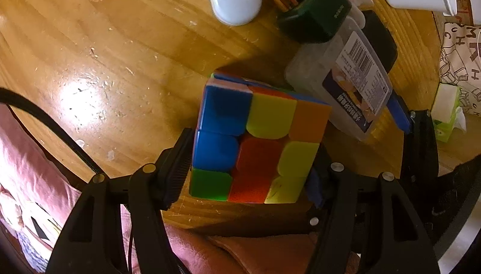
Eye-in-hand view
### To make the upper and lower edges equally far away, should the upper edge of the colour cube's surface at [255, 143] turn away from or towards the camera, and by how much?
turn it 26 degrees away from the camera

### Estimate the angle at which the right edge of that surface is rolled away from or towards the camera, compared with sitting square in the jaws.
3 degrees away

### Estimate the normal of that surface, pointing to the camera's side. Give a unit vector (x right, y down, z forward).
(0.06, 0.40, -0.91)

